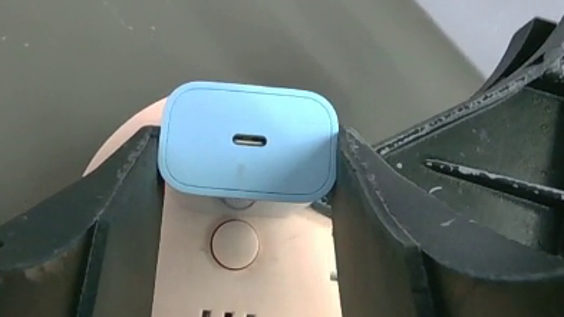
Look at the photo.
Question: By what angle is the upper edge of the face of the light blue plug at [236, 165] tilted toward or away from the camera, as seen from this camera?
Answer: away from the camera by 2°

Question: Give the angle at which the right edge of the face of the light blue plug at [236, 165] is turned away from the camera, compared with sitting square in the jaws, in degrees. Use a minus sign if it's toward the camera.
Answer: 1

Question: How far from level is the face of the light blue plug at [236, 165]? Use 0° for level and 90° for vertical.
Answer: 42°

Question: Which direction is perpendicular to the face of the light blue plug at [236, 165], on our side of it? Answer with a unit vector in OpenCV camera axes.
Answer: [0.07, -0.05, -1.00]

